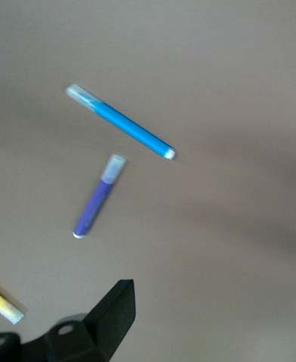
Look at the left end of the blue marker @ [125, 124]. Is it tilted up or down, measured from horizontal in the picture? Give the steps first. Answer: Ends: left [67, 86]; right [174, 156]
Result: Up
